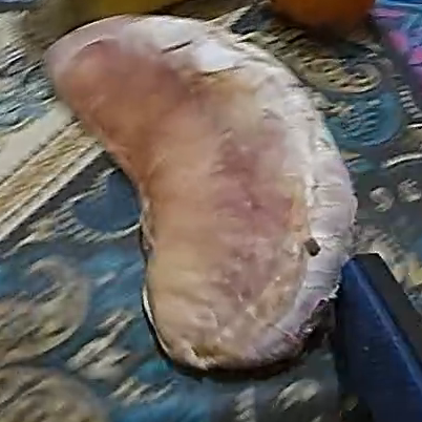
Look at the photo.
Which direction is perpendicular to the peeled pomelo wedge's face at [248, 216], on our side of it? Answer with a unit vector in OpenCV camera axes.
x=-0.33, y=-0.31, z=-0.89
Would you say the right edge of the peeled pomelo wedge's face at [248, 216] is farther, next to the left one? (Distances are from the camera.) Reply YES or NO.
NO
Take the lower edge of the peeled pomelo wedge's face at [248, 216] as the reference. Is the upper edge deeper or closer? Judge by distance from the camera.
deeper
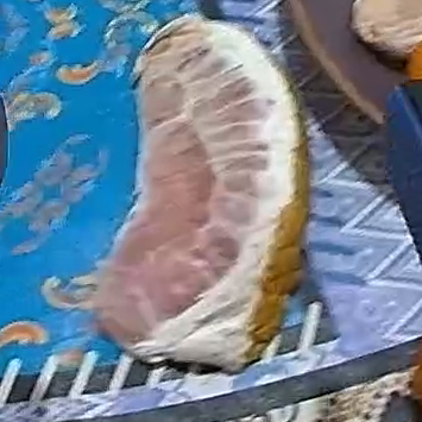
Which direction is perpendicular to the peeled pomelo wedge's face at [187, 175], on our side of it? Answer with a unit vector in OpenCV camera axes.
x=-0.39, y=-0.43, z=-0.82
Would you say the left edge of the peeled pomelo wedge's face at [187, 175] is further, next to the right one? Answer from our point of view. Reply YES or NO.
YES
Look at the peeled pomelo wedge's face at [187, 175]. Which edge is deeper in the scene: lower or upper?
upper
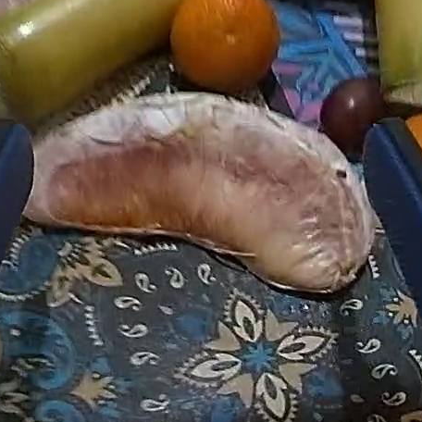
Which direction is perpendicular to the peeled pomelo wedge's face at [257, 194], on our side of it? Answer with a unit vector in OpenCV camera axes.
x=-0.07, y=-0.14, z=-0.99
